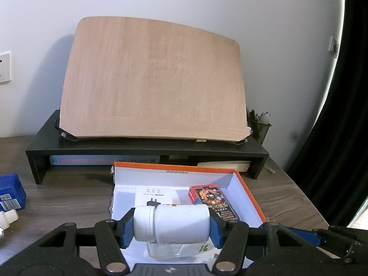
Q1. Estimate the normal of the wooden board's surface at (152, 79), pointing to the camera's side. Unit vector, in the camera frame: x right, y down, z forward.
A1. (0.36, -0.10, -0.93)

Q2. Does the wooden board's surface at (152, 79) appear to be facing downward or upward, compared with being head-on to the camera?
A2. upward

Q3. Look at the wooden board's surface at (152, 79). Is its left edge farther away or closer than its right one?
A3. closer

